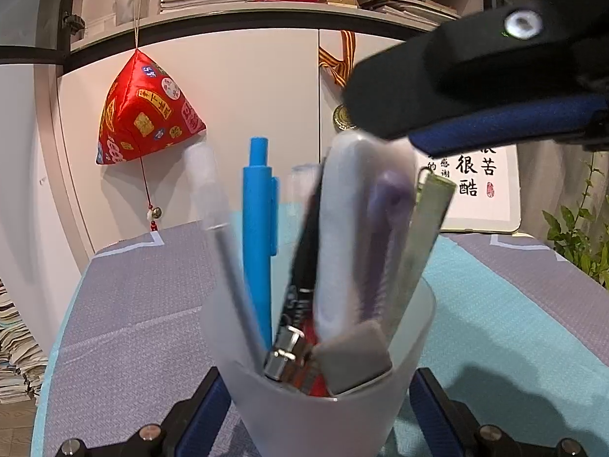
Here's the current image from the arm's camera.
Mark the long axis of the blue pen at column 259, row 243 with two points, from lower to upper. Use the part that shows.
column 263, row 350 and column 260, row 137
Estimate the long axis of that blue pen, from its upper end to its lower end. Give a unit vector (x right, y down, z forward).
[-0.01, 1.00, 0.06]
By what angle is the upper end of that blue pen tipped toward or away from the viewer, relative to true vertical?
21 degrees away
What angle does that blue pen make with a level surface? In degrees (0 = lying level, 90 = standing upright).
68 degrees
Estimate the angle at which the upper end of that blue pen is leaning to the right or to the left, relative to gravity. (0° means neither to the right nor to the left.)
6 degrees right
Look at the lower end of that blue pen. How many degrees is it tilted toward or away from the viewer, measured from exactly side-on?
7 degrees away
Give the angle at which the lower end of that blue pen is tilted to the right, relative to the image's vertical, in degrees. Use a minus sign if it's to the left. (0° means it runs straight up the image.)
1
